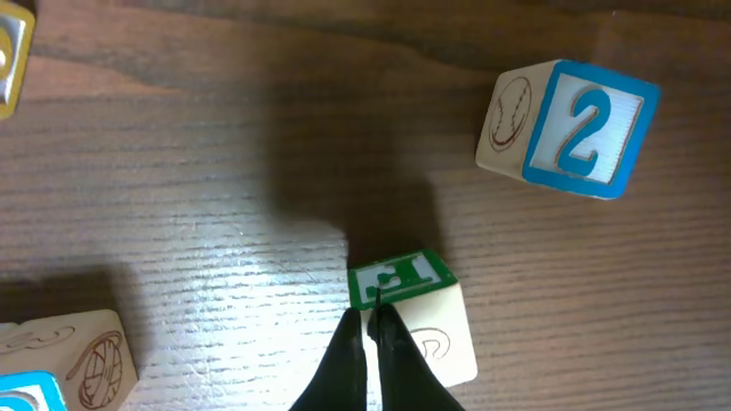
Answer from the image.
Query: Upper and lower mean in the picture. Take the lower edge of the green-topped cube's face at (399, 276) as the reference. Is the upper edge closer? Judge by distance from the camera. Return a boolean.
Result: false
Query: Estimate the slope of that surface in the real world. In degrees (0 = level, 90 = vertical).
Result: 86°
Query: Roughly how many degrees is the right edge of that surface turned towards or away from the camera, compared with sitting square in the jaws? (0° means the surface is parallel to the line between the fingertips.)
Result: 11° towards the camera
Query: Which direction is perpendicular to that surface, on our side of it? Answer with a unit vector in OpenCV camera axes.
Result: (-0.18, -0.93, -0.31)
